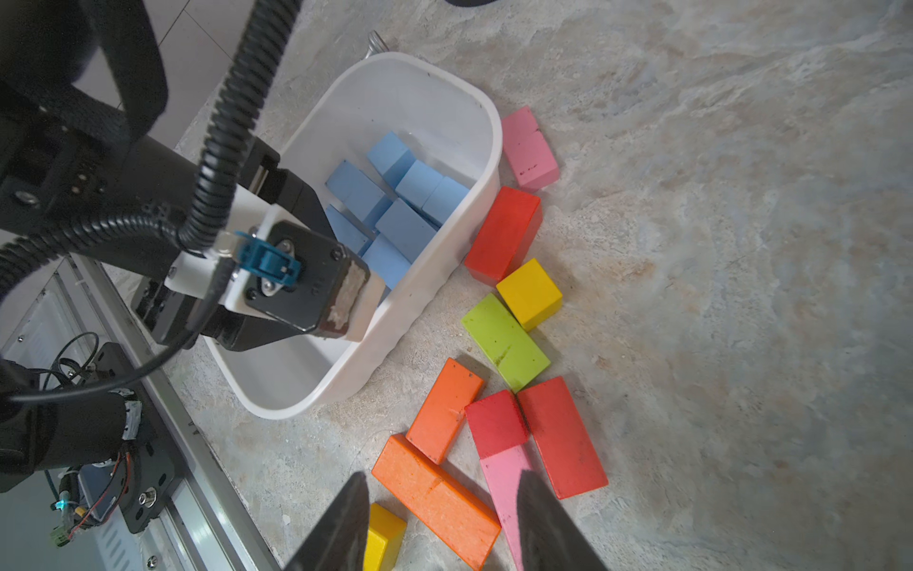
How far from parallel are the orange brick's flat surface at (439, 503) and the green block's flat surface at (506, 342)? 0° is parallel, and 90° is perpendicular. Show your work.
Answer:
Normal (right, down, forward): [-0.31, -0.26, -0.91]
Other normal: [-0.30, -0.28, -0.91]
Result: 1 degree.
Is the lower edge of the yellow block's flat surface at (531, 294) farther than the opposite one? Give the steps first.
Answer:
Normal (right, down, forward): [-0.30, -0.26, -0.92]
Result: No.
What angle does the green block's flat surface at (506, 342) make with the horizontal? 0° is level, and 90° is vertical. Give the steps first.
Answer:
Normal (right, down, forward): [-0.30, -0.28, -0.91]
Up: [-0.30, -0.30, -0.91]
Result: 1 degree.
